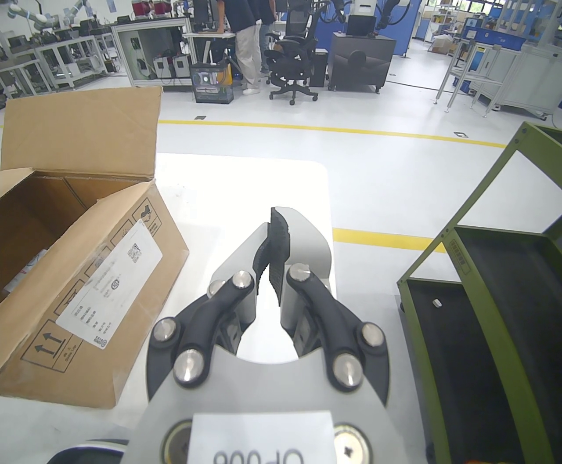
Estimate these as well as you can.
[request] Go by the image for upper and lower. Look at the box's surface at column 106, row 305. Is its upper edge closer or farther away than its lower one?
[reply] Closer.
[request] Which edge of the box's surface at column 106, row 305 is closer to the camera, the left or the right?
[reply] Left.
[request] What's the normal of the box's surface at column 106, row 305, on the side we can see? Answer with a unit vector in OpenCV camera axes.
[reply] [0.99, 0.08, -0.06]
